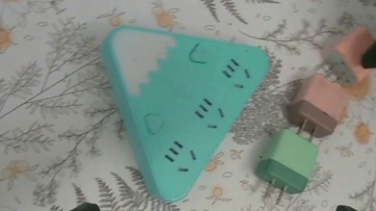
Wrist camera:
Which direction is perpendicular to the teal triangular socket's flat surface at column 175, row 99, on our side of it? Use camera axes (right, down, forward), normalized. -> x=0.37, y=-0.13, z=-0.92
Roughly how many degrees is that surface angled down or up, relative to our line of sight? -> up by 9°
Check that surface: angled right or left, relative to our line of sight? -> right
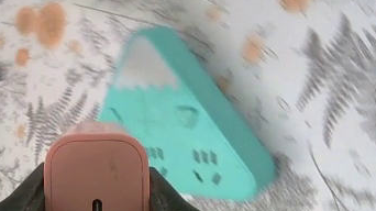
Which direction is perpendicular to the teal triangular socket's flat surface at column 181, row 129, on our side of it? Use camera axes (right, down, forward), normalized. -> x=-0.52, y=0.21, z=-0.83
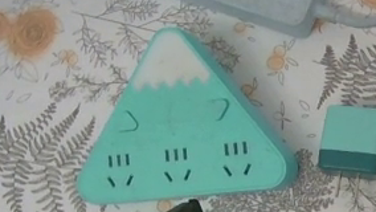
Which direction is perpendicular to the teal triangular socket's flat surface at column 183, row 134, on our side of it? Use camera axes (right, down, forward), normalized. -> x=-0.42, y=-0.10, z=-0.90
